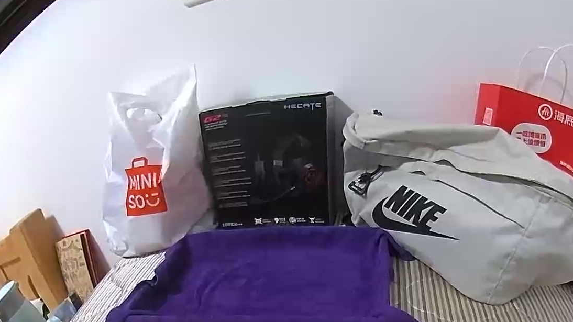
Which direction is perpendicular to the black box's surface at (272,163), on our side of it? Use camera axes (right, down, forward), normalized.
x=-0.23, y=0.25, z=-0.94

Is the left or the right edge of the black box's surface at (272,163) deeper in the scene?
left

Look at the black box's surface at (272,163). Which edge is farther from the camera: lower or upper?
lower

